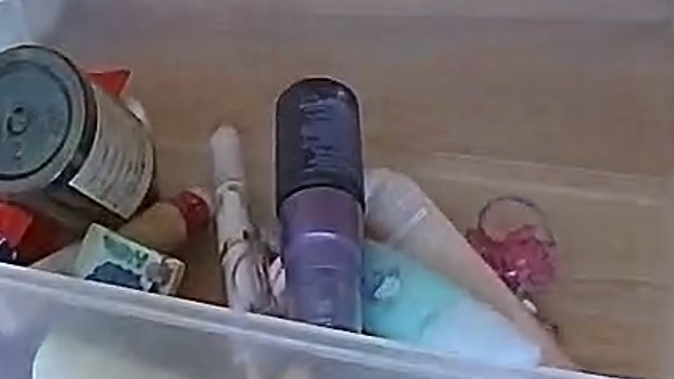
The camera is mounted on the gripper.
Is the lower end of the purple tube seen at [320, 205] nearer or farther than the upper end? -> nearer
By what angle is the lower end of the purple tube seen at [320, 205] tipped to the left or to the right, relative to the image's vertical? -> right by 1 degree
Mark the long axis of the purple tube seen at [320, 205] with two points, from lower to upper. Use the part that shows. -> [323, 332] and [317, 78]
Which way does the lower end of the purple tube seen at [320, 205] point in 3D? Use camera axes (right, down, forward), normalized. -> (0.03, 0.83, -0.56)
